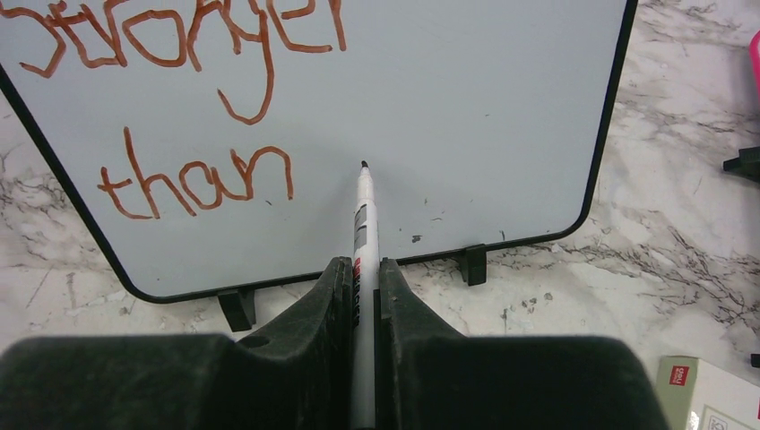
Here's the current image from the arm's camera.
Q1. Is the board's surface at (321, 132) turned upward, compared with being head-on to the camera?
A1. No.

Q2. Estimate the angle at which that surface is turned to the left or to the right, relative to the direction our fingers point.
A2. 8° to the right.

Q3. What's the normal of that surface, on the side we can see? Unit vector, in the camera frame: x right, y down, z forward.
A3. x=0.13, y=0.53, z=-0.84

